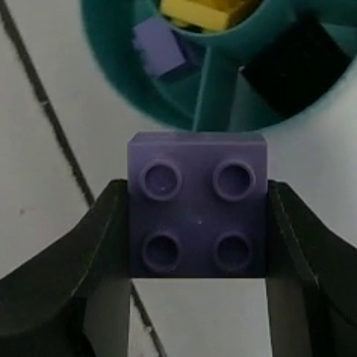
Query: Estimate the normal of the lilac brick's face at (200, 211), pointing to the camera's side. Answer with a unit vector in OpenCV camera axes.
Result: (-0.03, 0.13, -0.99)
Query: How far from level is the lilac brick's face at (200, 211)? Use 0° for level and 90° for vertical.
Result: 16 deg
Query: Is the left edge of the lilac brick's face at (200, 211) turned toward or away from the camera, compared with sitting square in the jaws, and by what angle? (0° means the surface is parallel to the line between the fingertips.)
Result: toward by 1 deg
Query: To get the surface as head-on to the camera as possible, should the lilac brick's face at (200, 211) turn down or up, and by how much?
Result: turn it up by 11 deg
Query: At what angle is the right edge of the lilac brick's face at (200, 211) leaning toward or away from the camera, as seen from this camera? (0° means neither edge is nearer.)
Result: 0 deg
